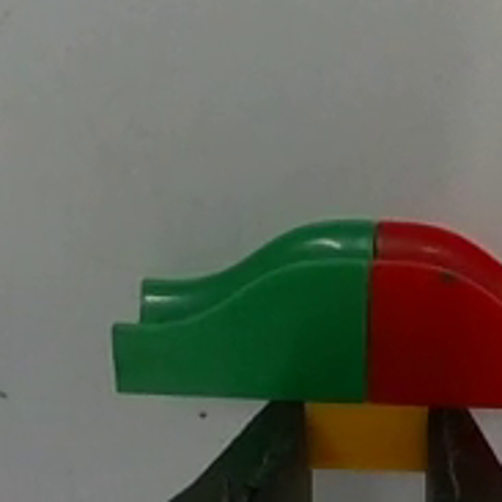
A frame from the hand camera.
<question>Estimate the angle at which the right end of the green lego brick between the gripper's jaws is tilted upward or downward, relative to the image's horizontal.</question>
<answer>23 degrees upward</answer>
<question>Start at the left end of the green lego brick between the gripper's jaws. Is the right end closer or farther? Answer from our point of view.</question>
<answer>Closer</answer>
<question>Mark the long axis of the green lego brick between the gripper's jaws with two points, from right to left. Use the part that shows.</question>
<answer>(x=372, y=218) and (x=140, y=316)</answer>
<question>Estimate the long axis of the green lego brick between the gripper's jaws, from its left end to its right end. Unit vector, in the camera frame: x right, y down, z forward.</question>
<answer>x=0.87, y=-0.37, z=-0.32</answer>
